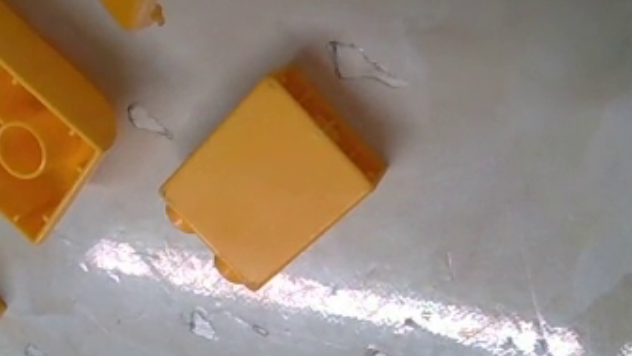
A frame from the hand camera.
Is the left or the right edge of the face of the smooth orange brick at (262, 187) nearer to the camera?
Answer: right
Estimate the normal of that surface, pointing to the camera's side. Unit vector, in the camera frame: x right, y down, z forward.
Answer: (-0.26, 0.27, -0.93)
